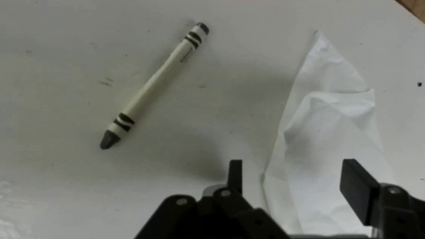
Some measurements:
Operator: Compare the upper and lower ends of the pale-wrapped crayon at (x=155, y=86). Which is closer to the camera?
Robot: Lower.
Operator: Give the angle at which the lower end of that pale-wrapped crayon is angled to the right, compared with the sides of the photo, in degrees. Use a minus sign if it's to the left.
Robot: -40
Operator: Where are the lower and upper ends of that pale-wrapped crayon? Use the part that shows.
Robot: (x=102, y=149) and (x=205, y=24)
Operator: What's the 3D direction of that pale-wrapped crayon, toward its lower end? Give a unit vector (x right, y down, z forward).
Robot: [-0.56, 0.78, -0.26]
